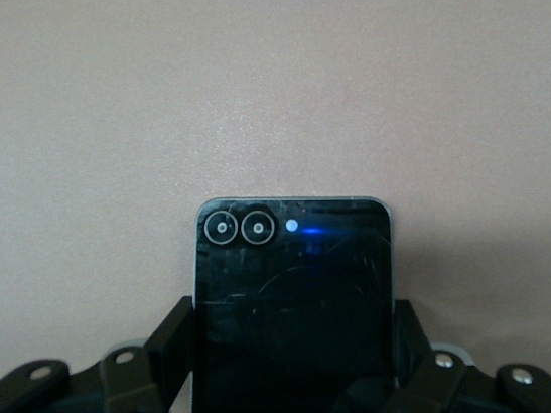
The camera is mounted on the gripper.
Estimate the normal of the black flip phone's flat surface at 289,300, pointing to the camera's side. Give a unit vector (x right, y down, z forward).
x=-0.15, y=-0.03, z=-0.99
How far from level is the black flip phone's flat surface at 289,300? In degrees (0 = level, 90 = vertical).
3°.
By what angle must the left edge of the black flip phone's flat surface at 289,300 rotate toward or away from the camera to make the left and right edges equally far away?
Turn it 7° toward the camera.
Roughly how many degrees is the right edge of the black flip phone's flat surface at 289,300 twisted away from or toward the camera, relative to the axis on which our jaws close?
2° toward.
